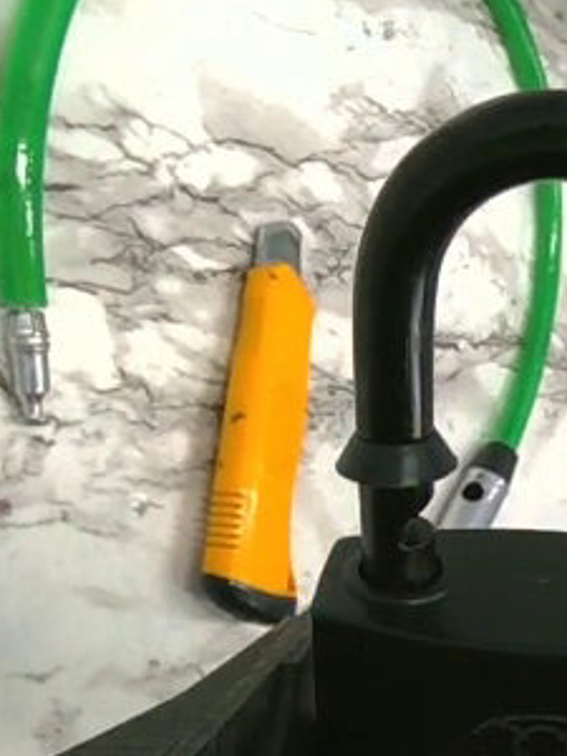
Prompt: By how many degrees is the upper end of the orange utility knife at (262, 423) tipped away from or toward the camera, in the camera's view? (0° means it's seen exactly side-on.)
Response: 7 degrees away.

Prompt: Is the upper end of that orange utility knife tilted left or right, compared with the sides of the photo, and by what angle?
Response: 7 degrees right.

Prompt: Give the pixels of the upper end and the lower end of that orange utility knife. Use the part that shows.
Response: (286, 223) and (240, 620)

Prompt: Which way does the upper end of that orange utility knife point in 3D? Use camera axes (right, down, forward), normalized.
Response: (0.13, -0.98, 0.17)

